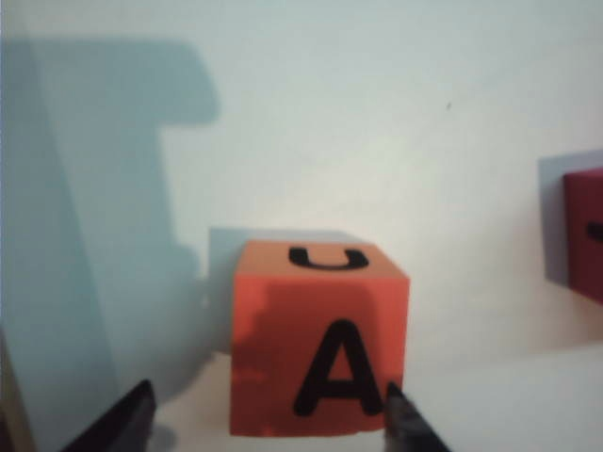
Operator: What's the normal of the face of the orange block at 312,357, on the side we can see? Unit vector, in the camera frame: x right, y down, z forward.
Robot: x=0.04, y=0.14, z=-0.99
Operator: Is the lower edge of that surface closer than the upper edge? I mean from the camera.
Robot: nope
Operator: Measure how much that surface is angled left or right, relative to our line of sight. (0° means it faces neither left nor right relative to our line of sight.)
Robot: 4 degrees right
